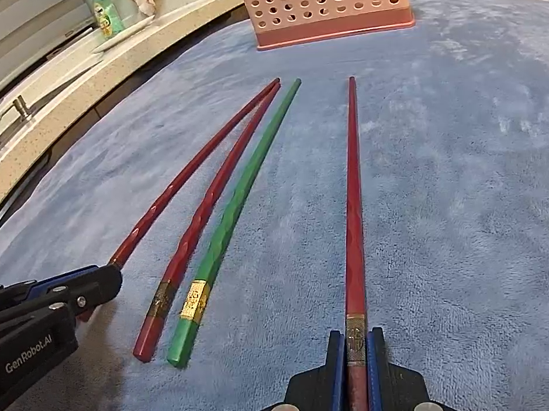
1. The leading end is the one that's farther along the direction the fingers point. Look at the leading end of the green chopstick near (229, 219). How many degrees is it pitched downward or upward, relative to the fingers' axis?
upward by 36 deg
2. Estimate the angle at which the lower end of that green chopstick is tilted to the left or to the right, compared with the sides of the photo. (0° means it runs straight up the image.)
to the left by 23 deg
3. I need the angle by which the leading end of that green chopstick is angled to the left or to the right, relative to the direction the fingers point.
to the right by 6 deg
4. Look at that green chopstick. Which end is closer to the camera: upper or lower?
the lower end
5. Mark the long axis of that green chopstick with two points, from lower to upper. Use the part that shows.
(175, 366) and (299, 78)
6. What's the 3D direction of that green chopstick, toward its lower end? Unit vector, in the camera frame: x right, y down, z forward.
(-0.24, 0.69, -0.69)
